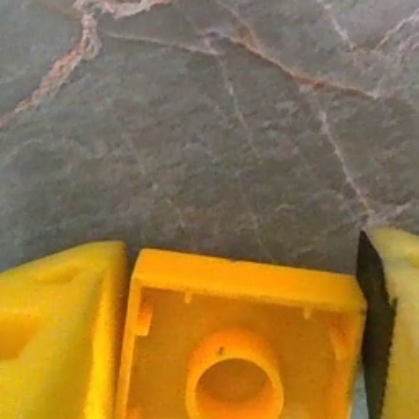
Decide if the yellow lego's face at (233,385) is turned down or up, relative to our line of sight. down
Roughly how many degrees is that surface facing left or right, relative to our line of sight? 0°
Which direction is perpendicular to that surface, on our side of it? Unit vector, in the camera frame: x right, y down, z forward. (-0.03, 0.36, -0.93)
